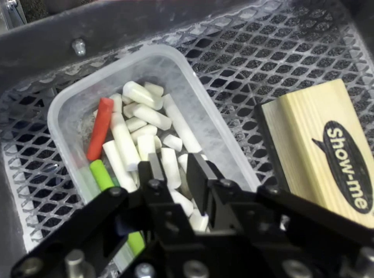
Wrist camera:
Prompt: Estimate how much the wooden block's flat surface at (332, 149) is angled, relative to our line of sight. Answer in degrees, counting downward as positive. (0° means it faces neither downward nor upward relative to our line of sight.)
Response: -5

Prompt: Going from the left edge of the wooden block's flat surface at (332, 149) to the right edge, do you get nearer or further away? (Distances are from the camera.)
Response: Further away.

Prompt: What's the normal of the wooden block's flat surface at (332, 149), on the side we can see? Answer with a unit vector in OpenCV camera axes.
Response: (0.18, -0.10, -0.98)

